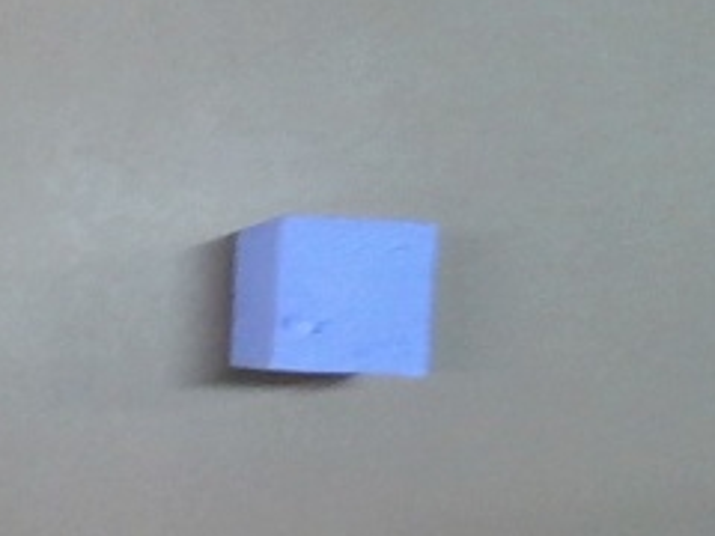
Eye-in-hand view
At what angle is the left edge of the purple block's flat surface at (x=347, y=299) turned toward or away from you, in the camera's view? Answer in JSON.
{"direction": "toward", "degrees": 20}

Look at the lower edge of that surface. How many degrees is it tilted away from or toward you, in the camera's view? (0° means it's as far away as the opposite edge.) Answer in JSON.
{"direction": "toward", "degrees": 2}

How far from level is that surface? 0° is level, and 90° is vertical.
1°

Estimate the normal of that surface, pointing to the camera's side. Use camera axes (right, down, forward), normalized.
(0.35, -0.05, -0.93)

